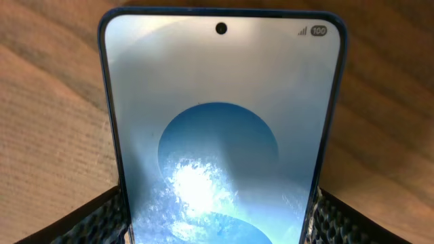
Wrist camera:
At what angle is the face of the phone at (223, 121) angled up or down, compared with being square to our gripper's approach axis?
up by 8°

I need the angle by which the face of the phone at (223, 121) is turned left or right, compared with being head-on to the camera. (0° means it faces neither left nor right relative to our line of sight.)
0°

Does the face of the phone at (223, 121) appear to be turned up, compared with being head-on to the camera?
no

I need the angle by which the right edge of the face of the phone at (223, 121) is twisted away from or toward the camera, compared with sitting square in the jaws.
toward by 1°

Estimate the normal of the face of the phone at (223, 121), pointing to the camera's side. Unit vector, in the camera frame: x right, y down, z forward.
(-0.02, 0.31, -0.95)

